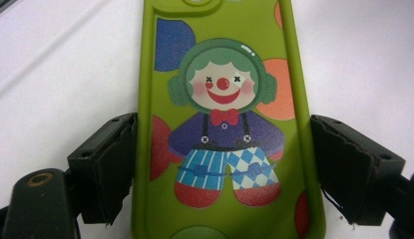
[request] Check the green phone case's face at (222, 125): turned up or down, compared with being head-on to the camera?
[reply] up
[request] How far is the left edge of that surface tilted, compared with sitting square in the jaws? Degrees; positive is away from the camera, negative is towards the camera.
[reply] 0
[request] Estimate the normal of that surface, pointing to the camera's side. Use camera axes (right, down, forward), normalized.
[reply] [0.03, -0.27, -0.96]
